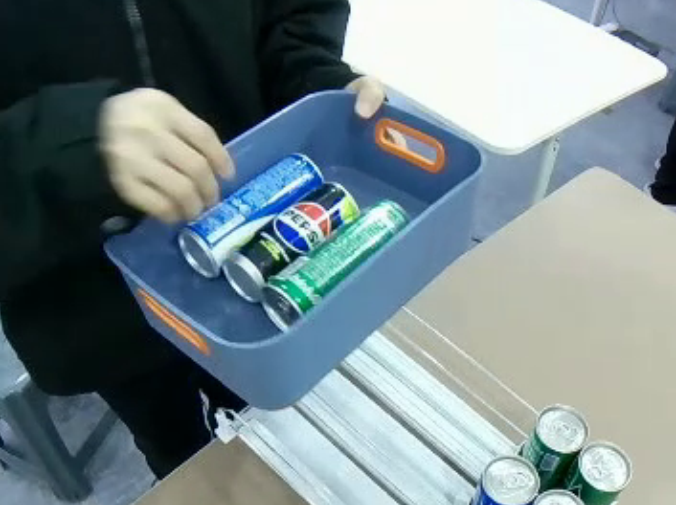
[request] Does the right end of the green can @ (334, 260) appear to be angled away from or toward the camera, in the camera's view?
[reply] Away.
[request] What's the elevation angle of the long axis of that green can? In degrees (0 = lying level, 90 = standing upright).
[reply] 1°.
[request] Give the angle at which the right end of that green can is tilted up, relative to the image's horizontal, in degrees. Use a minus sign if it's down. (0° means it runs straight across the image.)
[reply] 38
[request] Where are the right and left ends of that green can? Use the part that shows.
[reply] (401, 208) and (267, 314)
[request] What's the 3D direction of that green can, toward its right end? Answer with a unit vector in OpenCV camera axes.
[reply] x=0.69, y=-0.54, z=0.49
